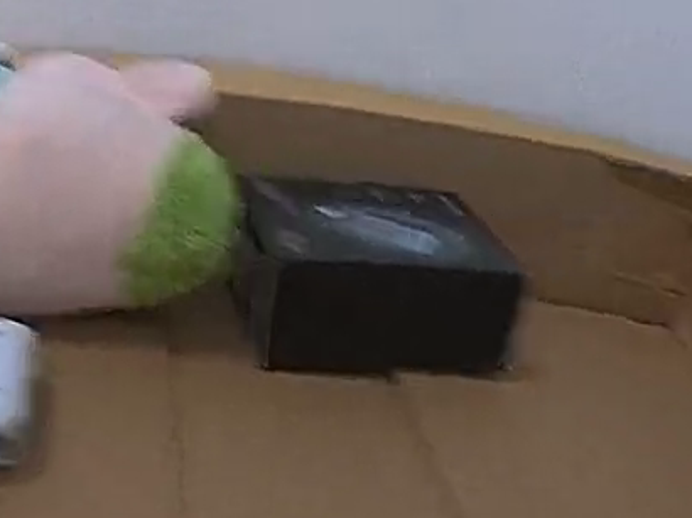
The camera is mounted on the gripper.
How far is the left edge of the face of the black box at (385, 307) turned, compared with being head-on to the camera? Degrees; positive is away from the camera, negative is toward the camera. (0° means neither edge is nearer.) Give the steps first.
Normal (right, down, forward): [0.25, 0.32, -0.91]
Result: -18
